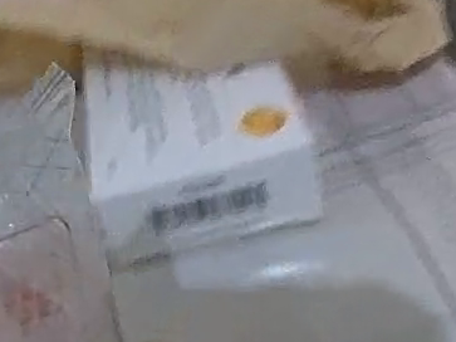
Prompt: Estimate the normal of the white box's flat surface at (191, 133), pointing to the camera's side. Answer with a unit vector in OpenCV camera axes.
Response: (-0.15, -0.71, -0.69)

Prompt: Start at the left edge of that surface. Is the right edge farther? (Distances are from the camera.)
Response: No

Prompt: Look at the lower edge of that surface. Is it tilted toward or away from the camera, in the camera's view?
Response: Toward

